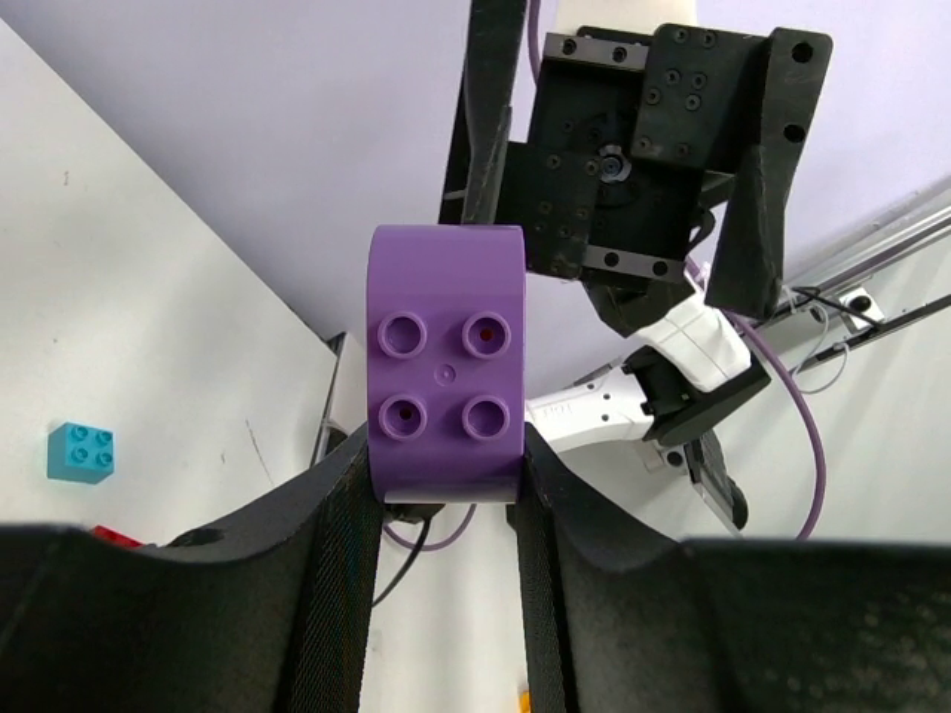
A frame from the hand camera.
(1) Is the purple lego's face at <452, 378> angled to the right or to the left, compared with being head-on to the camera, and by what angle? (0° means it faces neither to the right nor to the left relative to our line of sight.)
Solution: Left by 4 degrees.
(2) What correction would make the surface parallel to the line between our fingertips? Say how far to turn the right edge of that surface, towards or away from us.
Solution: Turn it away from us by 1 degree.
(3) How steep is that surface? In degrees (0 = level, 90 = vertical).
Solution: 78 degrees.
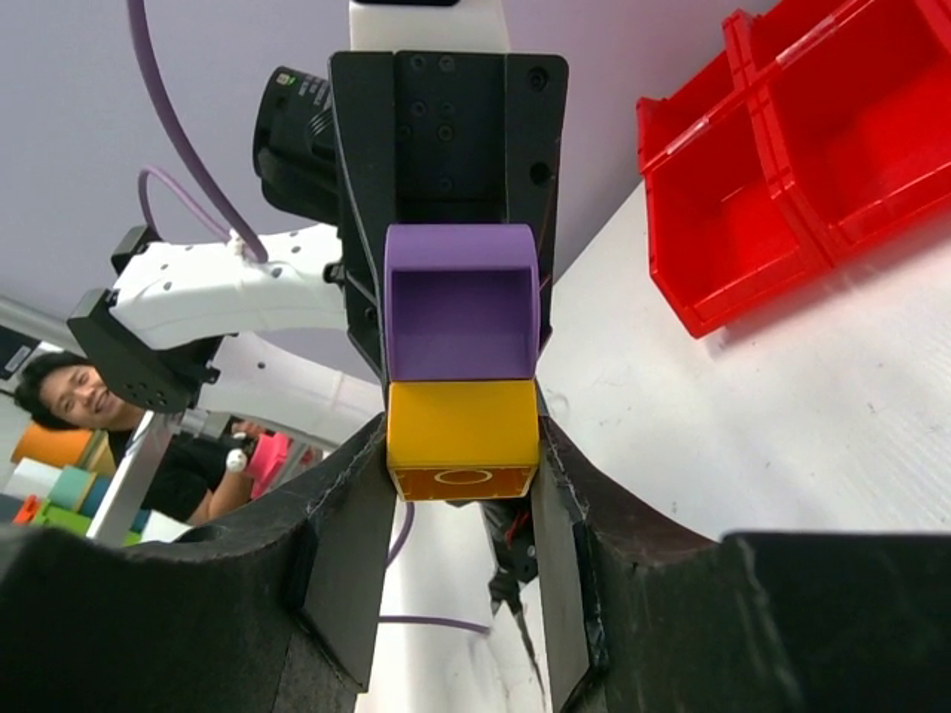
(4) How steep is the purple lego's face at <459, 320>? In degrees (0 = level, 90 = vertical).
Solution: 71 degrees.
